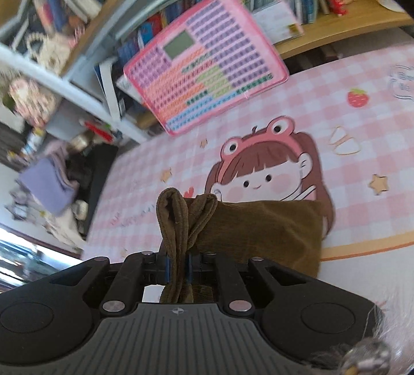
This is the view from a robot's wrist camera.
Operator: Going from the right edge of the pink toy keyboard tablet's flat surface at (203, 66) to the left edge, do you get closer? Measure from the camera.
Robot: no
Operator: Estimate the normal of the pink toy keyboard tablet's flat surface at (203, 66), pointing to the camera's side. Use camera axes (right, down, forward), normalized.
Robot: x=-0.33, y=0.59, z=-0.74
